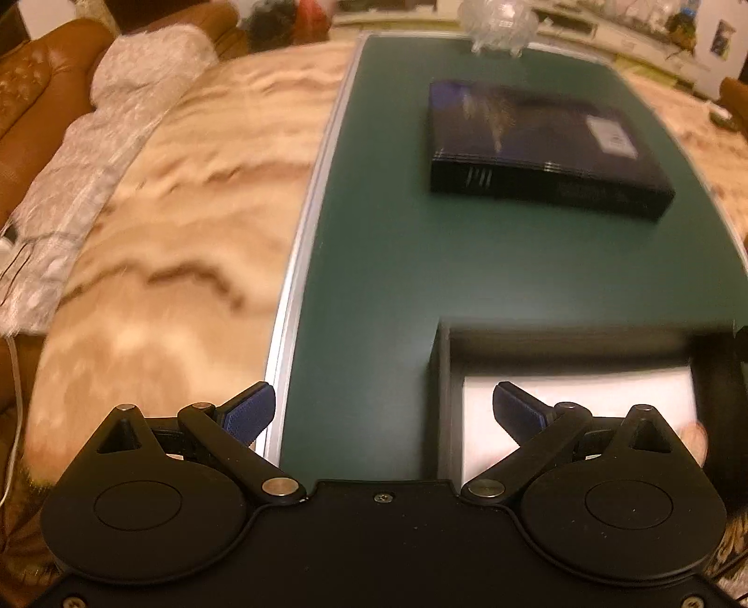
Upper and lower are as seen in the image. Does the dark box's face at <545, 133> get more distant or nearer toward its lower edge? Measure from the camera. Nearer
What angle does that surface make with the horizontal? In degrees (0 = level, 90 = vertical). 2 deg
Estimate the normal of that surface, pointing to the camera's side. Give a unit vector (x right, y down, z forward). x=-0.08, y=-0.46, z=-0.89
